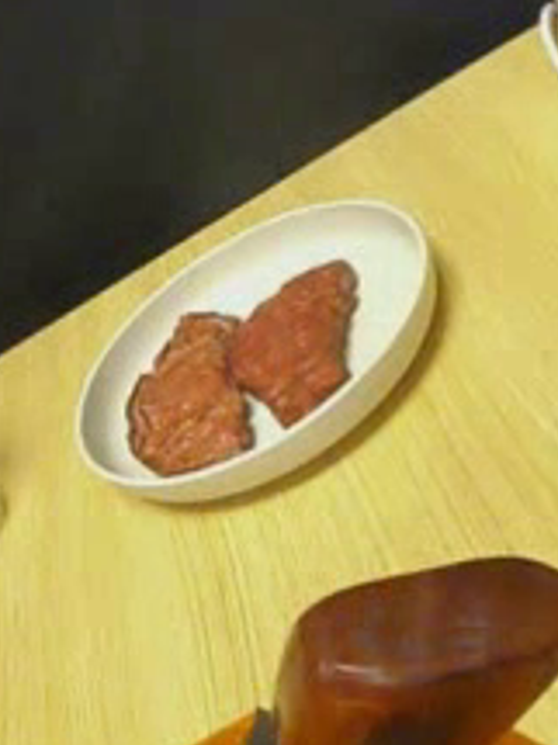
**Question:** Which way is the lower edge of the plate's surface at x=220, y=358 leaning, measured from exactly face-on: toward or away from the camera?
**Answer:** toward

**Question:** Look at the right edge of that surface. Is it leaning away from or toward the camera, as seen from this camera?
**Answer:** toward

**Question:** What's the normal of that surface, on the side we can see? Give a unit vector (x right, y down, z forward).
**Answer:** x=-0.54, y=-0.64, z=-0.55

